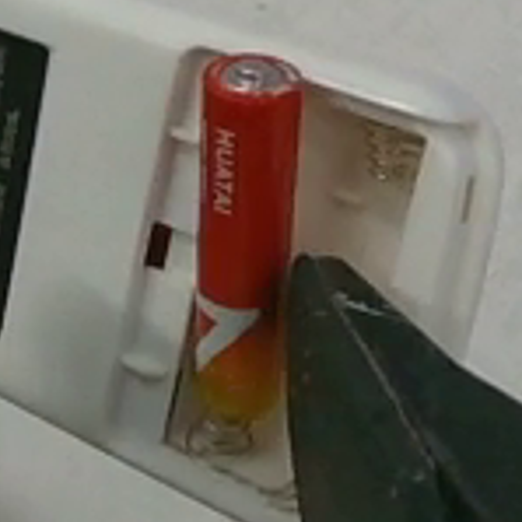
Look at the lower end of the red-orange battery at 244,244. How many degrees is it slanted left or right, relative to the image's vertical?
left by 2°
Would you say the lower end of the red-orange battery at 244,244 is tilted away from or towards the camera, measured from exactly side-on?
away from the camera
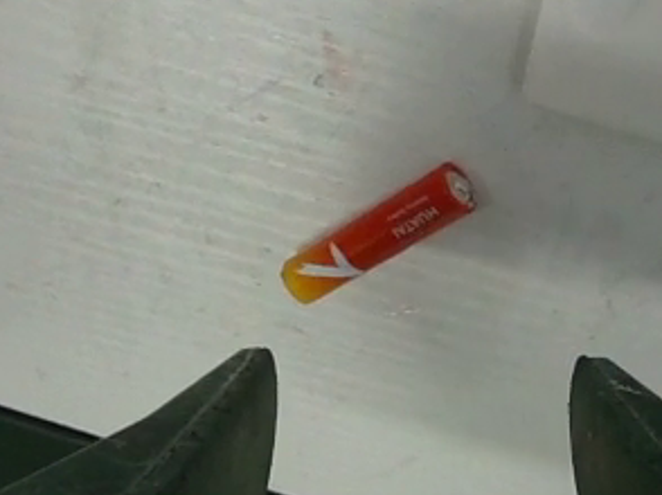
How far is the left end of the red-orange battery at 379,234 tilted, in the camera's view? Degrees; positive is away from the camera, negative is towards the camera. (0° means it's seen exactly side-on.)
29
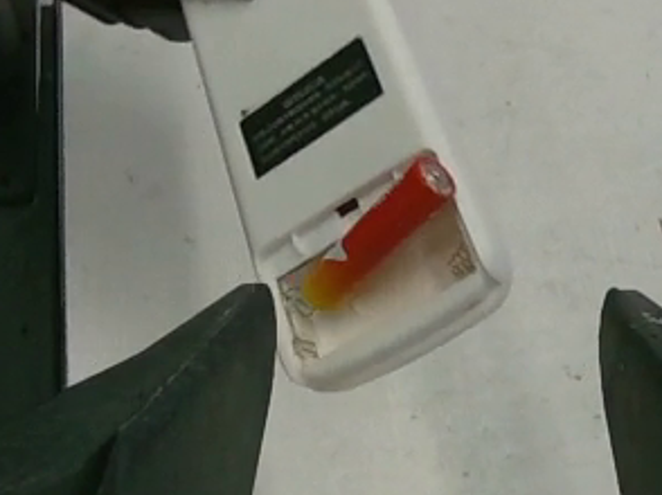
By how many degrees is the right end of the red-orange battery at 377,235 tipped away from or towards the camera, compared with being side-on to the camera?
towards the camera by 31°
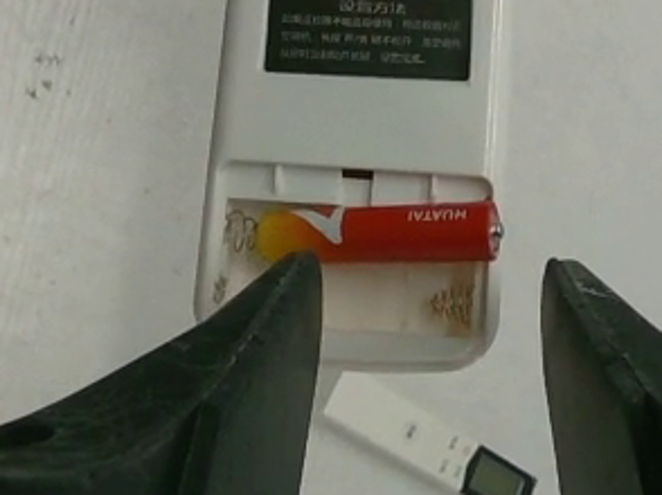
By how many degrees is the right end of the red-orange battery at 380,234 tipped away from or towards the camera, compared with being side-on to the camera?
towards the camera by 9°
